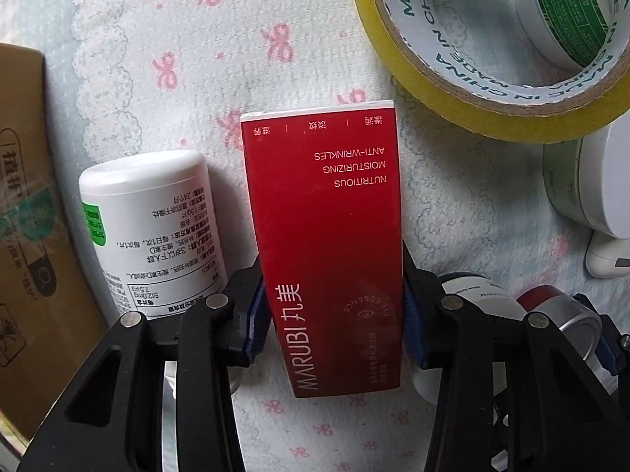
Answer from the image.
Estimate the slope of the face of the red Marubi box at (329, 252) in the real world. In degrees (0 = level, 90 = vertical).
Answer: 3°
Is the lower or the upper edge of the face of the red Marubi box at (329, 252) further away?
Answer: lower
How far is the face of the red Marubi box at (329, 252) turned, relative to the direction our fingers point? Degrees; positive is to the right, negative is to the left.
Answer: 1
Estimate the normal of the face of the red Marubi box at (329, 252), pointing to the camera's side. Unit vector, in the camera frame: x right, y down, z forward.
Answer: [-0.03, 0.34, -0.94]
